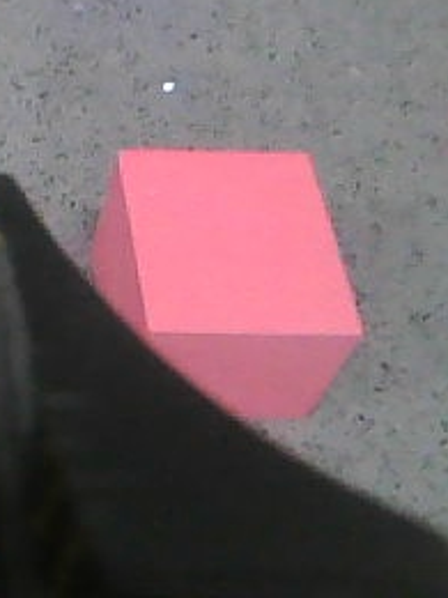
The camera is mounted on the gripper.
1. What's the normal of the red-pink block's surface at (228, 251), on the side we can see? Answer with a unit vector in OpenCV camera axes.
x=0.23, y=-0.47, z=-0.85
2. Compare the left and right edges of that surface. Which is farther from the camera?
Right
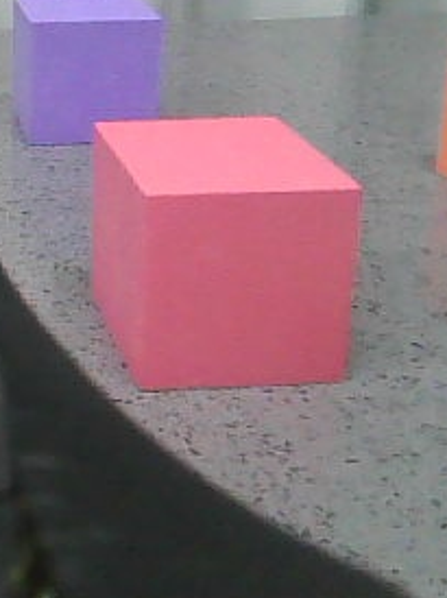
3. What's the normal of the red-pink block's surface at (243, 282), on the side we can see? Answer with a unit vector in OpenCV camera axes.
x=0.29, y=0.47, z=-0.83
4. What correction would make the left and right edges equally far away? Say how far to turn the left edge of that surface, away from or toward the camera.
Turn it away from the camera by 20°
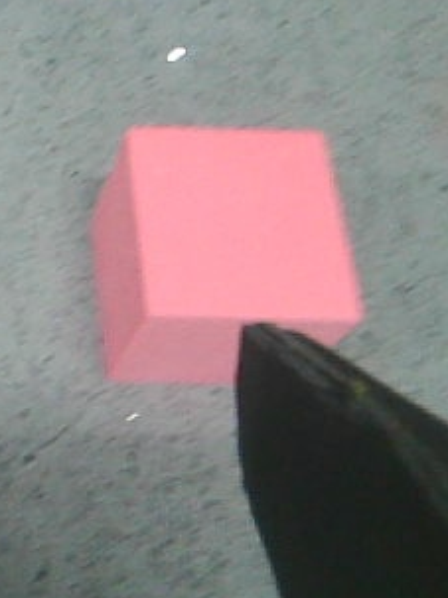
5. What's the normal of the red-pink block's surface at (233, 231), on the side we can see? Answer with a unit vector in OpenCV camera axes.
x=0.29, y=-0.37, z=-0.88
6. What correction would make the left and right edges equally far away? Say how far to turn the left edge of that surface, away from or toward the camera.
Turn it away from the camera by 19°
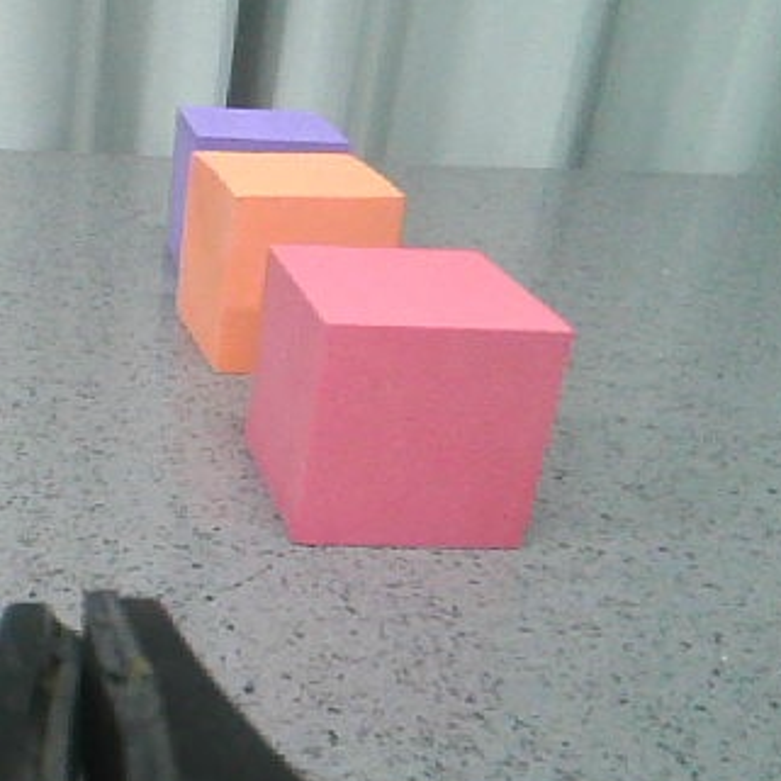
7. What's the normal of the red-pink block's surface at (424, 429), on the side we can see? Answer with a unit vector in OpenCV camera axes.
x=0.27, y=0.43, z=-0.86
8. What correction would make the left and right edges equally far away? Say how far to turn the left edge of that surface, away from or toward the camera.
Turn it away from the camera by 19°
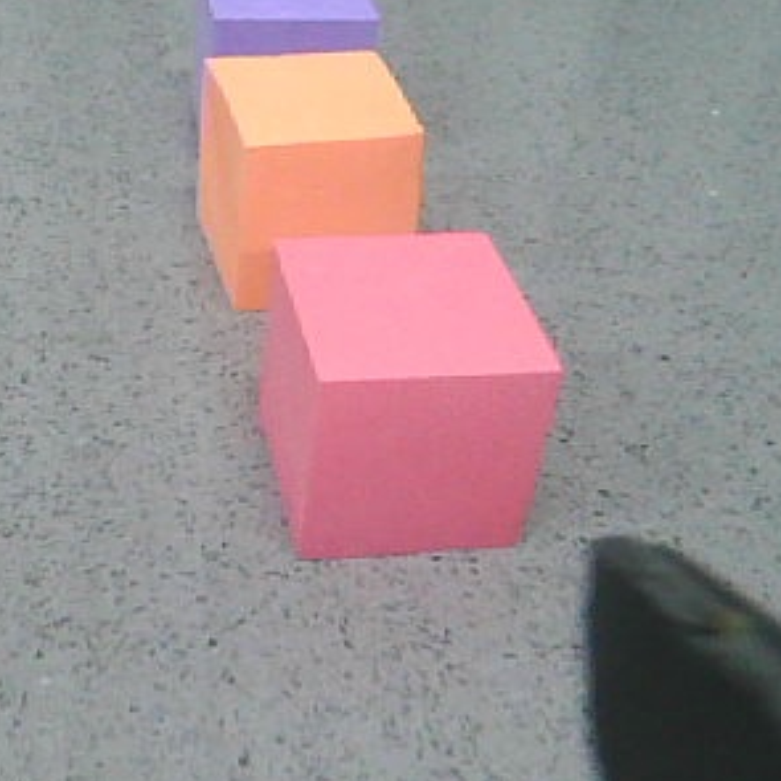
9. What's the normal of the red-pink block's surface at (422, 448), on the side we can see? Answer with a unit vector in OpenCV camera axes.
x=0.22, y=0.64, z=-0.73
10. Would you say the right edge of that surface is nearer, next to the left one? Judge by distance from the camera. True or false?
False
